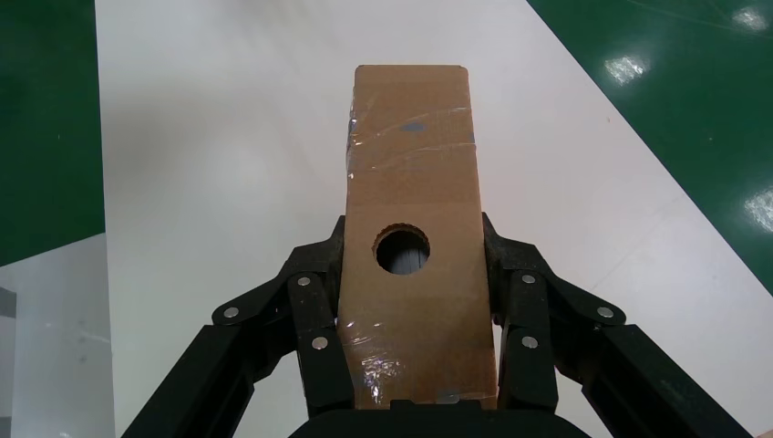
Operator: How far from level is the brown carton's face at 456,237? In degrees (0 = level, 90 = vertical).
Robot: 5 degrees
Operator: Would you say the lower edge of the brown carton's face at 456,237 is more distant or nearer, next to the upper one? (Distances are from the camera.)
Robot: nearer
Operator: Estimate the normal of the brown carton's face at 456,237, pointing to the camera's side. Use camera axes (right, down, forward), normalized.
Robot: x=-0.02, y=-0.42, z=-0.91
